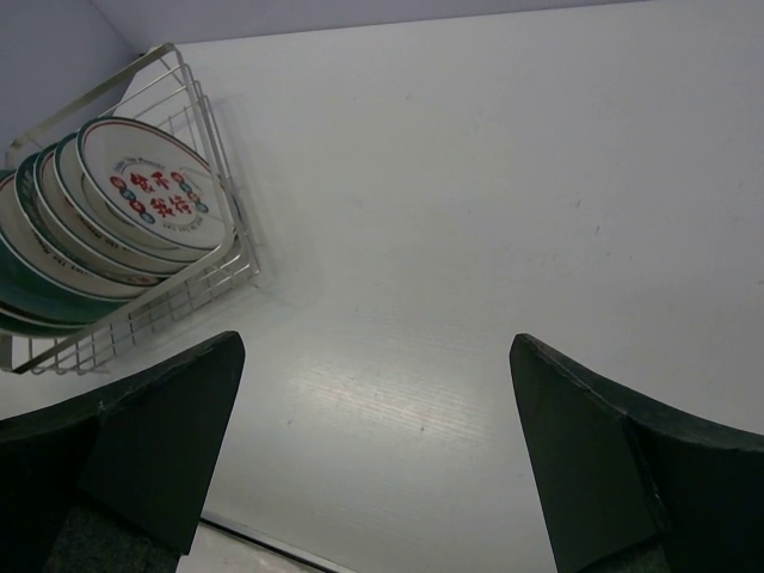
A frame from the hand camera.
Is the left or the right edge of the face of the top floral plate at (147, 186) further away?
right
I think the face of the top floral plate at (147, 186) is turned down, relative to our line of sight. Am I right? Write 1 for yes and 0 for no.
0
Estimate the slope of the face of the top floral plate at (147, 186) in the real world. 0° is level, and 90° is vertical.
65°
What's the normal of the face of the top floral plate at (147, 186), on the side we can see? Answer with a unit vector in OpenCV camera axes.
[0.69, -0.50, -0.53]
